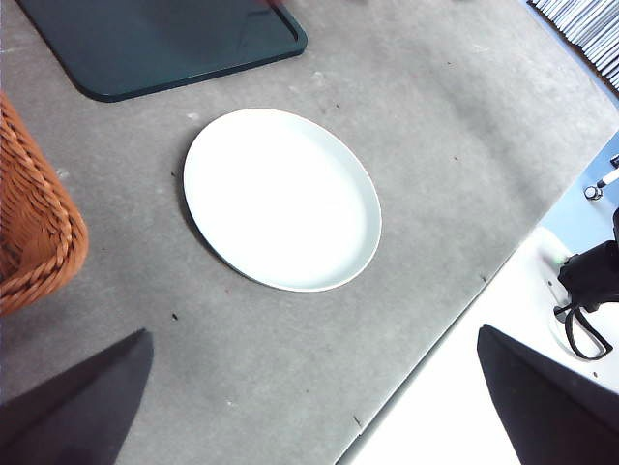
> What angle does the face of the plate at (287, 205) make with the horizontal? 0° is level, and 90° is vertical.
1 degree
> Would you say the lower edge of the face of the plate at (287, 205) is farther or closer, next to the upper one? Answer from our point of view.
closer
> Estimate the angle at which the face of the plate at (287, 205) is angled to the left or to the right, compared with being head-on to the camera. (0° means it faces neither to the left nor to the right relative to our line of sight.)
right by 24 degrees
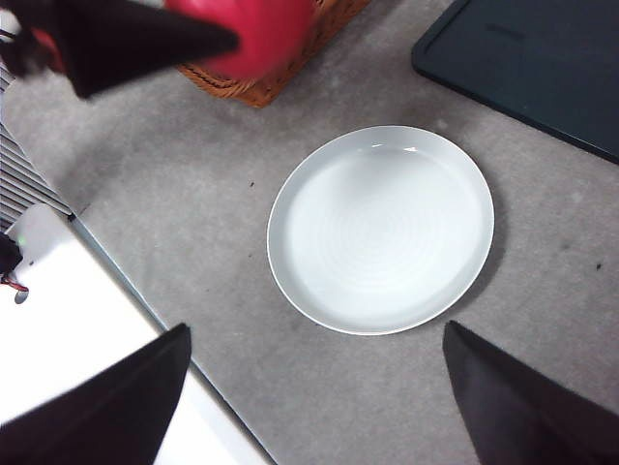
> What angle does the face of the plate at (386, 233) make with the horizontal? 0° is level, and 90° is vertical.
0 degrees
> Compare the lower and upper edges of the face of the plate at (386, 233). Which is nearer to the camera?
lower
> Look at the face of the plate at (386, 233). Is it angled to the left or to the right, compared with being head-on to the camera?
left
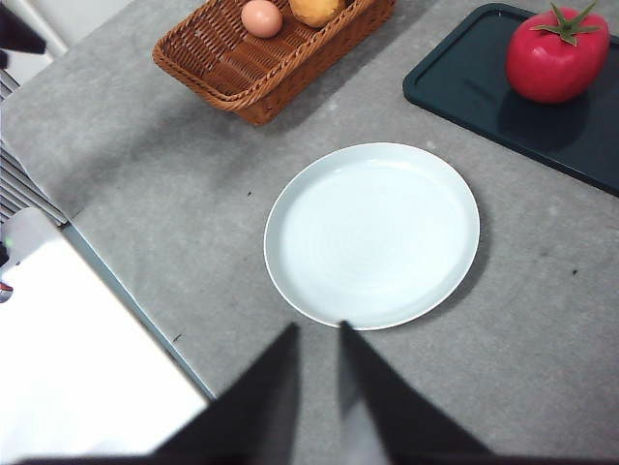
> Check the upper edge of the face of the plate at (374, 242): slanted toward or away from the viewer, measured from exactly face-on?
away
